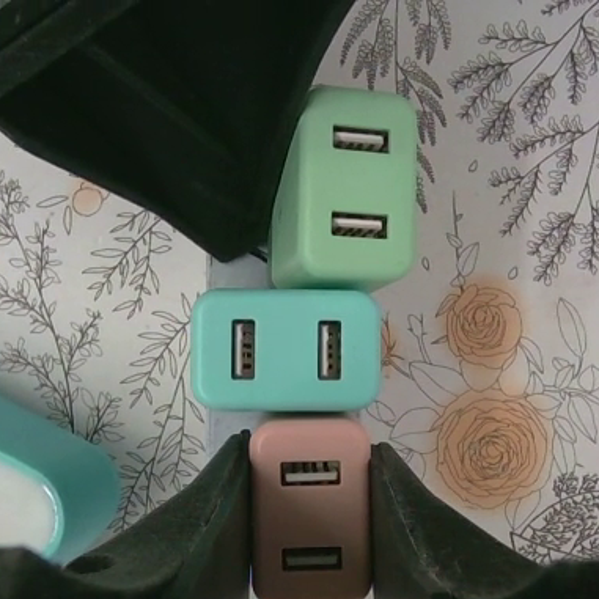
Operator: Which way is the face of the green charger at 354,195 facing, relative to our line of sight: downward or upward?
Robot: up
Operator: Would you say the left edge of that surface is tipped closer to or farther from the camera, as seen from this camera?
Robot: closer
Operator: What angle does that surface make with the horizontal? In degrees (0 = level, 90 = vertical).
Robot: 5°
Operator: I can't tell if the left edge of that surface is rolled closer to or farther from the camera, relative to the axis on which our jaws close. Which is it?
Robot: closer
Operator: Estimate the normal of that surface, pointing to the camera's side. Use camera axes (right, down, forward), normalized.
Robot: x=0.13, y=-0.10, z=-0.99
